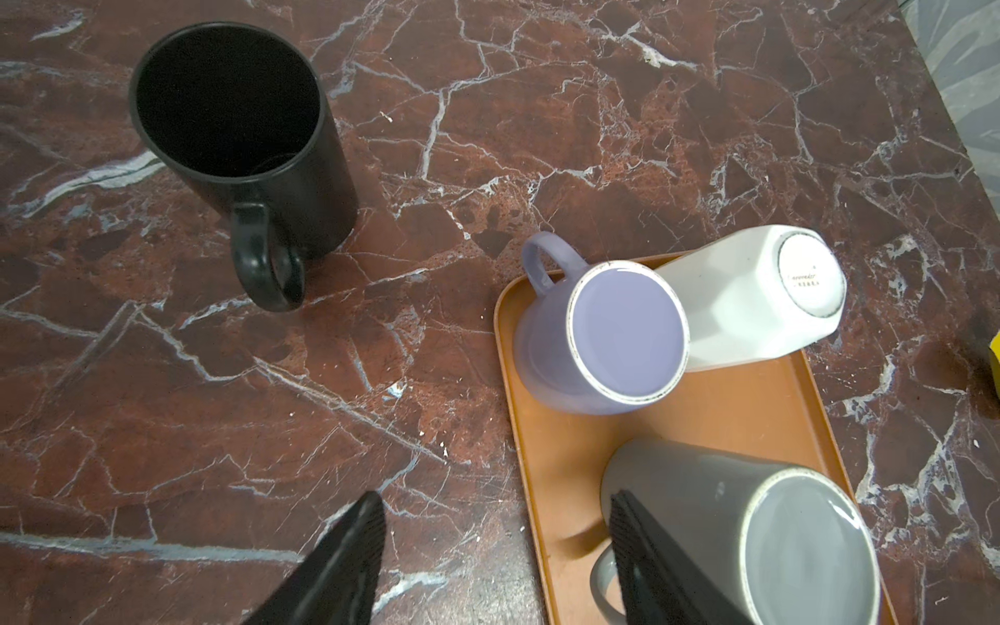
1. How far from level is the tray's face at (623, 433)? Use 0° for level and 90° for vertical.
0°
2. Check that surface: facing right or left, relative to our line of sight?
right
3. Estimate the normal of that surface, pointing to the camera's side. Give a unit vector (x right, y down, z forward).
x=0.22, y=-0.22, z=-0.95
